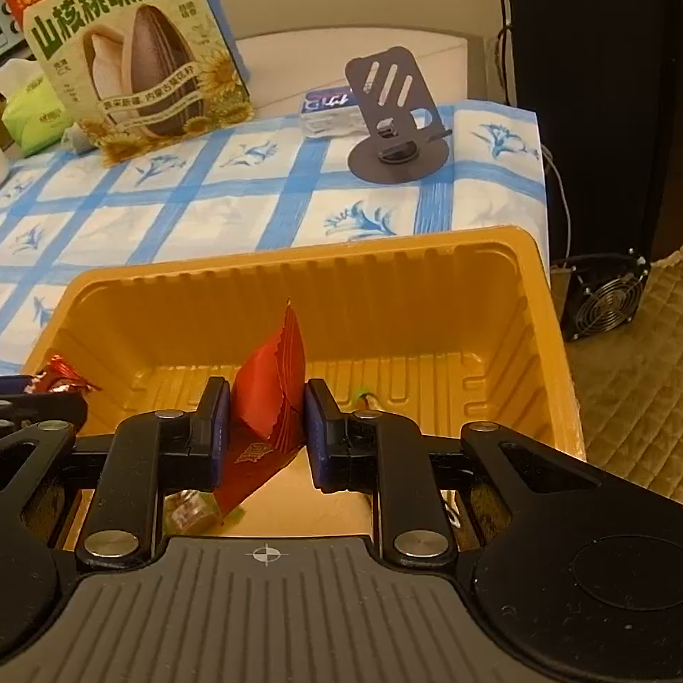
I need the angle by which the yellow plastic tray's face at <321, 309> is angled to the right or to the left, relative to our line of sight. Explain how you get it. Normal (right, down, forward): [-0.12, 0.58, -0.80]
Result: 10 deg left.
